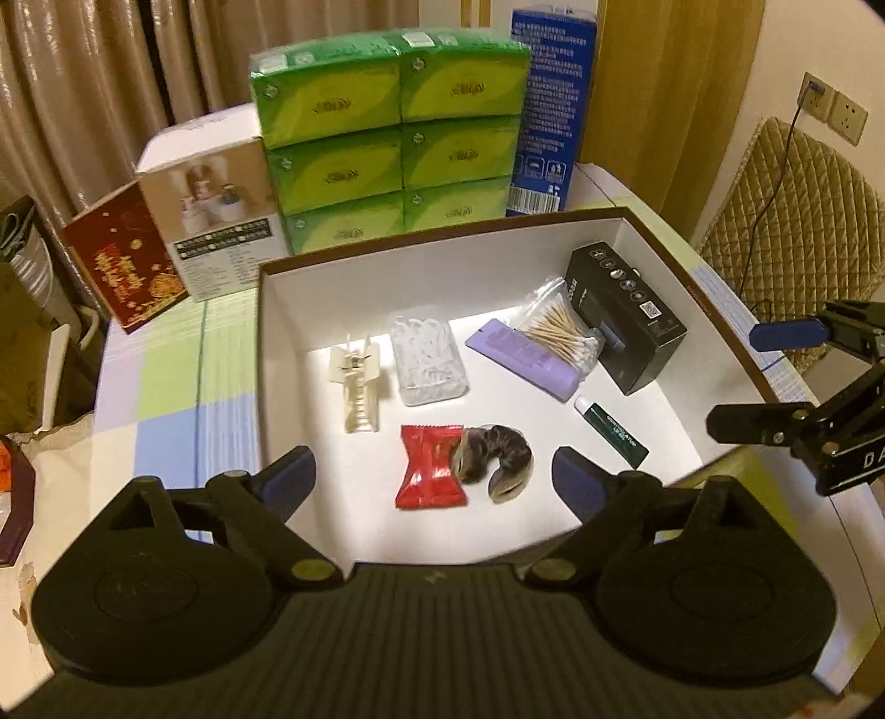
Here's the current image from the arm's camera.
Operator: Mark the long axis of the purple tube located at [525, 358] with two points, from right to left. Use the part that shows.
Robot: [575, 390] and [474, 326]
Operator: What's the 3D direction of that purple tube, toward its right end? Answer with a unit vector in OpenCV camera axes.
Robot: [0.67, 0.48, -0.57]
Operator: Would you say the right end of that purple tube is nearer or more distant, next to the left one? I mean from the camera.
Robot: Nearer.
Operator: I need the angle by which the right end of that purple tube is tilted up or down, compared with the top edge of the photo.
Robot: 32 deg down.
